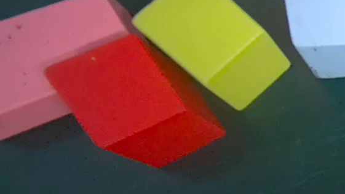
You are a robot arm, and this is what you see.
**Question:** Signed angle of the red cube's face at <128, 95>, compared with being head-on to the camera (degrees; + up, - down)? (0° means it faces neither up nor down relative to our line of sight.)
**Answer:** 18

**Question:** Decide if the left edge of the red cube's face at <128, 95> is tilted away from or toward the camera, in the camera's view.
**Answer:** Away from the camera

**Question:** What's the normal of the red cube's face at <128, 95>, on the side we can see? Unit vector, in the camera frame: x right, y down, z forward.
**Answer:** (-0.43, -0.27, -0.86)

